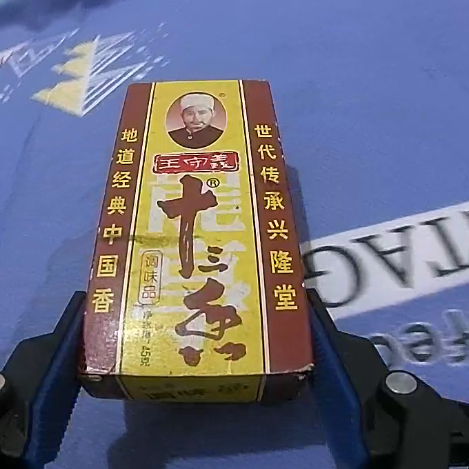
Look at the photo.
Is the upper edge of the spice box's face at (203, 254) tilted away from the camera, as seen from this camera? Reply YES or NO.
YES
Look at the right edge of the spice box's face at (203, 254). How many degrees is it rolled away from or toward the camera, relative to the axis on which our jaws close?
Toward by 3 degrees.
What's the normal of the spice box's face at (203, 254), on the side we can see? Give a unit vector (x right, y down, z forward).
[0.03, -0.57, -0.82]
